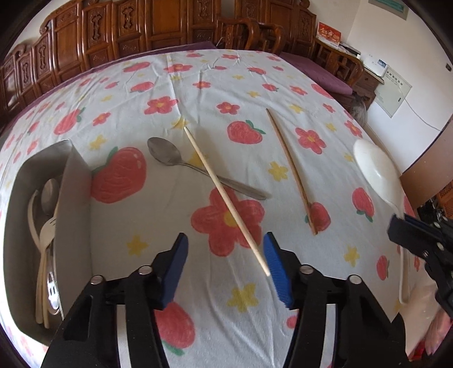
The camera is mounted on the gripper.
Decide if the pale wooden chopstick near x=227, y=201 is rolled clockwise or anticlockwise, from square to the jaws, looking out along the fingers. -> anticlockwise
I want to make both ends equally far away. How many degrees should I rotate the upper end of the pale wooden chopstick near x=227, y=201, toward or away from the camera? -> turn it toward the camera by 23 degrees
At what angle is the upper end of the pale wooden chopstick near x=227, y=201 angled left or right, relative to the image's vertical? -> left by 30 degrees
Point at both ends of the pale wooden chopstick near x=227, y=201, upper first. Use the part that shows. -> x=184, y=126 and x=270, y=275
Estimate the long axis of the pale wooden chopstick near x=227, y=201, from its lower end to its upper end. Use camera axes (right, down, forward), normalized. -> [-0.47, -0.79, 0.39]
